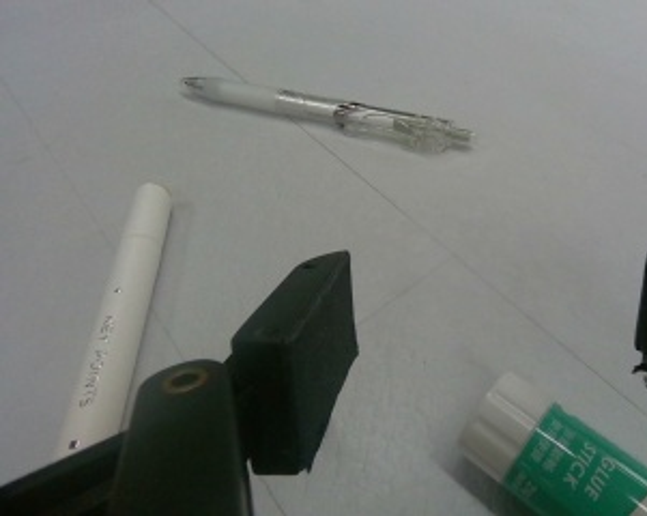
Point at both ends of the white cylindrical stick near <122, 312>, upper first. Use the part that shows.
<157, 185> and <82, 456>
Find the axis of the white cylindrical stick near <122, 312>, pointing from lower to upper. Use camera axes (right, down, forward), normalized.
(-0.03, -0.76, 0.64)
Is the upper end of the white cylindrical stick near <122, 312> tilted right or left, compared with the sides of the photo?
right
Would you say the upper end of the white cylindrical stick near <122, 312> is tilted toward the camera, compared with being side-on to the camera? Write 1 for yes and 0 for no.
0
